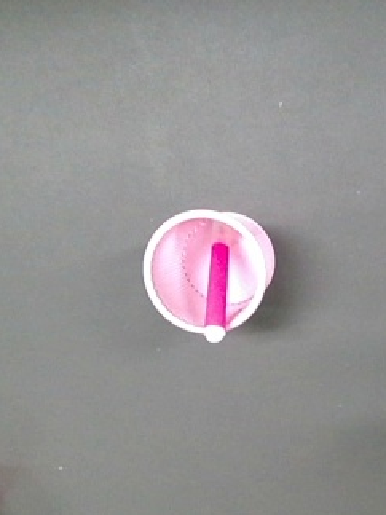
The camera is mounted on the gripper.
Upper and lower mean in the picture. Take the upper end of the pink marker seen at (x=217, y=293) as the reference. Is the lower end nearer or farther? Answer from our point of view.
nearer
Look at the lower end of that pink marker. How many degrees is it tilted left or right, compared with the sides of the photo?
left by 4 deg
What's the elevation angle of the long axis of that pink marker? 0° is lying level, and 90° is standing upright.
52 deg
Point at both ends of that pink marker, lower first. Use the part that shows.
(x=214, y=342) and (x=220, y=242)
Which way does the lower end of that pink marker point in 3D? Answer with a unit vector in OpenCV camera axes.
[-0.08, 0.67, -0.73]
